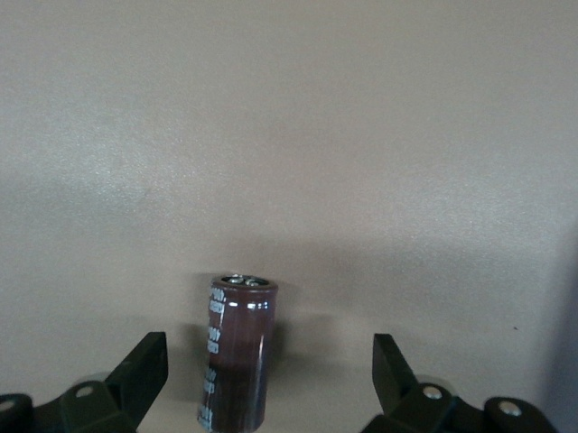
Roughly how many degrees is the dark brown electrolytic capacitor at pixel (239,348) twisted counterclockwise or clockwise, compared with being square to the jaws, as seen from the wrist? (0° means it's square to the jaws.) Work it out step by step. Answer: Ends: upper (244,275); lower (232,432)
Axis, lower to upper (right, down, forward): (0.08, -1.00, 0.00)
Fingers: (0.01, -0.08, 1.00)
Result: CW by 6°.
